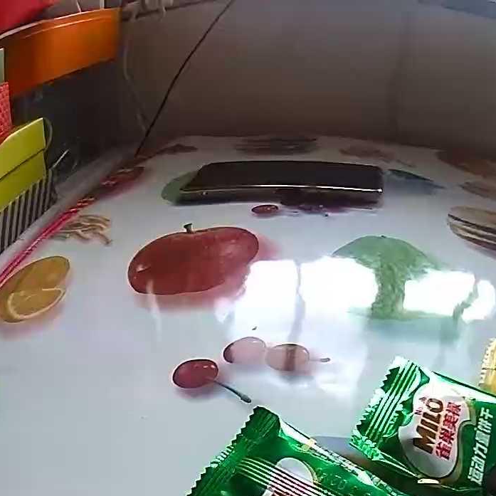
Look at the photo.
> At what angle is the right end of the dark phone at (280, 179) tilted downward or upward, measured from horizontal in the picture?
0°
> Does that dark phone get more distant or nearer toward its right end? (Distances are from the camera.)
nearer
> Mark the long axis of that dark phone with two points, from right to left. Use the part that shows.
(383, 185) and (178, 184)
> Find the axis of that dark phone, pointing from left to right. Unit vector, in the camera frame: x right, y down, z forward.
x=0.98, y=0.03, z=-0.22
